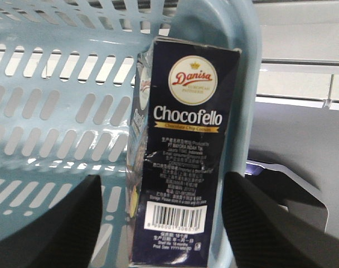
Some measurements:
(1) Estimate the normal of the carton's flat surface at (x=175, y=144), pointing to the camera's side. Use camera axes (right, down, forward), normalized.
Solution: [0.12, 0.16, -0.98]
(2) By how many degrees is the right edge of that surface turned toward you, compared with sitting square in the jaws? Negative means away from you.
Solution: -5
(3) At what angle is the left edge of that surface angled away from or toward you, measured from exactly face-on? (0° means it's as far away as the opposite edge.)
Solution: 9° toward.
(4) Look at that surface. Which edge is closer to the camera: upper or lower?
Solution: Upper.
